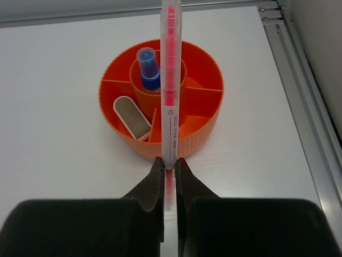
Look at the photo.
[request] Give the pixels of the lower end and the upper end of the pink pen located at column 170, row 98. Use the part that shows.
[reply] column 169, row 186 and column 171, row 0
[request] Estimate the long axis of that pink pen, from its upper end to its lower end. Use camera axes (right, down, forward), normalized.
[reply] (-0.02, 0.87, 0.49)
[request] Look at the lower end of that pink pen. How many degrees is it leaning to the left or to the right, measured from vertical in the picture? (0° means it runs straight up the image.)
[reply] left by 1 degree
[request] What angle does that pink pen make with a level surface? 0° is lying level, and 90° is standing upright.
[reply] 53 degrees
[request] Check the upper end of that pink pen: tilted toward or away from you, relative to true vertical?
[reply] away
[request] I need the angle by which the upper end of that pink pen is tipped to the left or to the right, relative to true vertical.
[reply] right by 10 degrees
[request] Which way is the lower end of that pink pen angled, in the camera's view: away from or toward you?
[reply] away
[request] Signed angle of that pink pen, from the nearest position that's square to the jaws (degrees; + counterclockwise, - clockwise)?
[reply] -2
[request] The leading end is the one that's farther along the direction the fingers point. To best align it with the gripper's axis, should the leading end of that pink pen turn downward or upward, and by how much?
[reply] turn it down by 71 degrees
